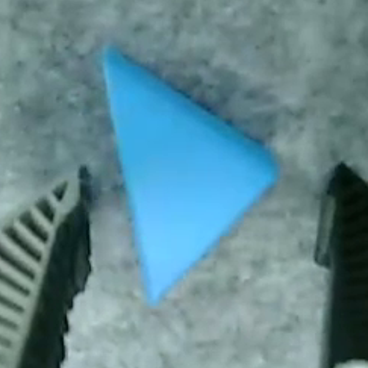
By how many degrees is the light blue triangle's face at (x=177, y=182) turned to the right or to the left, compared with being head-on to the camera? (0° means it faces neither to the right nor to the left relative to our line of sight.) 3 degrees right.
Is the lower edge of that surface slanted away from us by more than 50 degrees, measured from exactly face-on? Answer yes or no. No.
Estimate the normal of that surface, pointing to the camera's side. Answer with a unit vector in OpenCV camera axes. [0.05, 0.48, -0.87]
